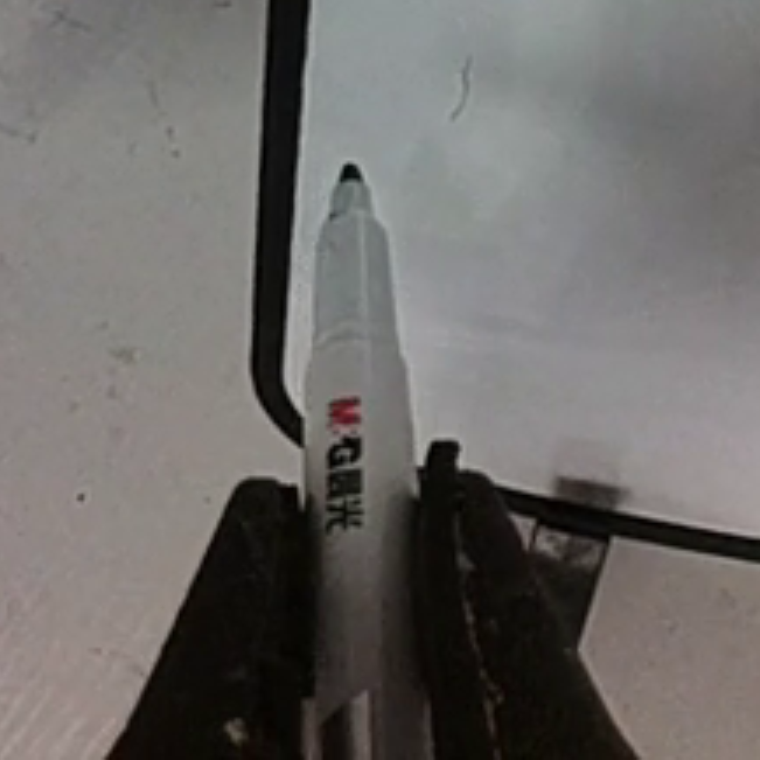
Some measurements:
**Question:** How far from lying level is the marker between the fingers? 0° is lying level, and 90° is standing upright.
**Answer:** 35 deg

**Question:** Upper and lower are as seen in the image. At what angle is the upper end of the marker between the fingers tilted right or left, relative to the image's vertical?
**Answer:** left by 1 deg

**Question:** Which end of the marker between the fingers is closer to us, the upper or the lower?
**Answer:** the lower end

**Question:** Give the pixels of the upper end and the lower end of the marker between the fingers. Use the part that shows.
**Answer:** (354, 166) and (365, 759)

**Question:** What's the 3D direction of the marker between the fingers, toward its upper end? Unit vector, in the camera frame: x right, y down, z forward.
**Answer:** x=-0.03, y=-0.64, z=0.77

